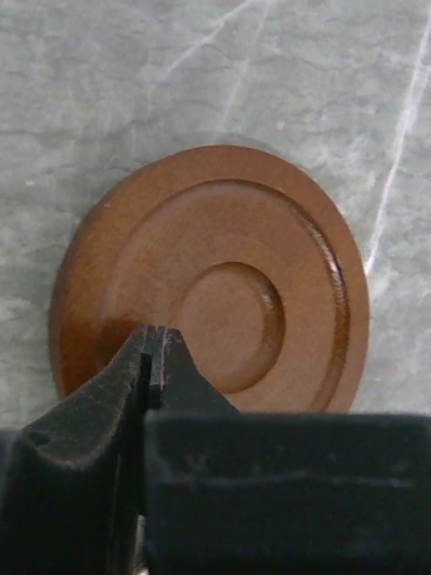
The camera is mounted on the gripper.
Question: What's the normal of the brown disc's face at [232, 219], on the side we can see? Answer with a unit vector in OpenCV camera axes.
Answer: (0.51, 0.06, -0.86)

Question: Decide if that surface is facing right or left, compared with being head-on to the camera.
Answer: right

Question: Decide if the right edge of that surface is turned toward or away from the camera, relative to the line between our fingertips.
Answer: away

